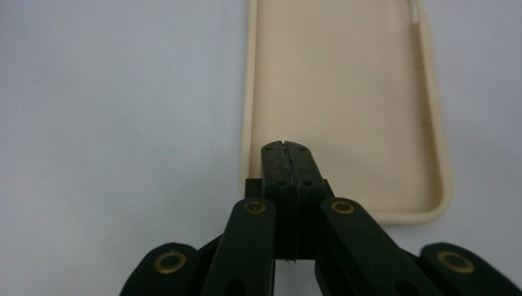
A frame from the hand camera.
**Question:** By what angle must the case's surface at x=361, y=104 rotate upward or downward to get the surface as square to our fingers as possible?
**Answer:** turn it down by 33 degrees

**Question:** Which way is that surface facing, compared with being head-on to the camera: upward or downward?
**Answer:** up

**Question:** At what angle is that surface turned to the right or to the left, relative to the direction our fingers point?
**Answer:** left by 5 degrees

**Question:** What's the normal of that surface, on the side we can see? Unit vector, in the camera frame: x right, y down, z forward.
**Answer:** x=-0.06, y=-0.26, z=-0.96

